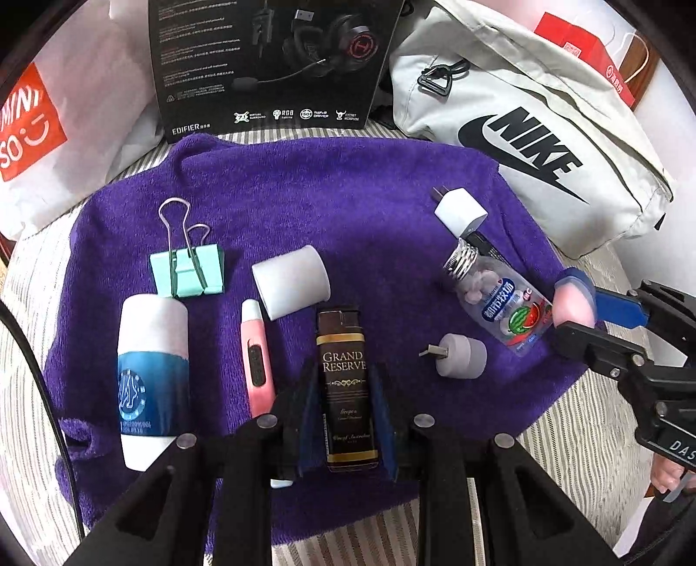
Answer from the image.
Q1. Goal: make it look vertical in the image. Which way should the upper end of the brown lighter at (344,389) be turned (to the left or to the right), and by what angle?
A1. Turn it right by 5°.

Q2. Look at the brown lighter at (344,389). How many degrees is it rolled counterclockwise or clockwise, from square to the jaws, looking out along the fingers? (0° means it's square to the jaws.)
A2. CCW by 6°.

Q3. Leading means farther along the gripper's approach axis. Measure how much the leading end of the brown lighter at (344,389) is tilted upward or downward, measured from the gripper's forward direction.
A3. Up by 49°.

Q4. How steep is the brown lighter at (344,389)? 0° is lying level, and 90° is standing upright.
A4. 2°.

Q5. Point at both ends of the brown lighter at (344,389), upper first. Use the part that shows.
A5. (337,307) and (351,471)

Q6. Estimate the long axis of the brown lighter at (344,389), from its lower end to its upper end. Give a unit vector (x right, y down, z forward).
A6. x=-0.09, y=-0.86, z=0.50

